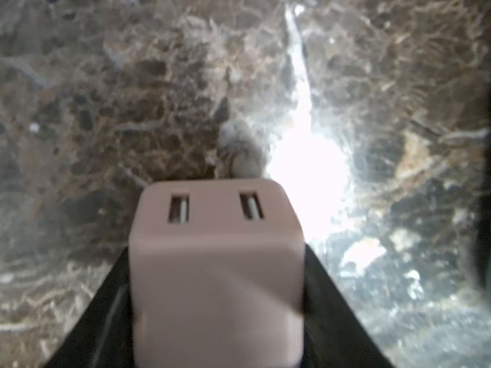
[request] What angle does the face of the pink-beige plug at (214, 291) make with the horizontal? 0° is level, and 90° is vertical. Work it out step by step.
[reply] Normal (right, down, forward): x=0.18, y=0.42, z=-0.89
Up: x=0.19, y=0.54, z=-0.82
Result: 8°
